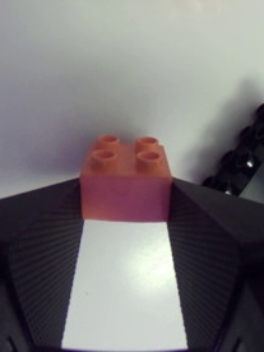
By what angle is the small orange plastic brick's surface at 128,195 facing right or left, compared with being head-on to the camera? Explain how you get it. Normal (right, down, forward): [-0.01, 0.40, -0.92]
Result: 1 degree left
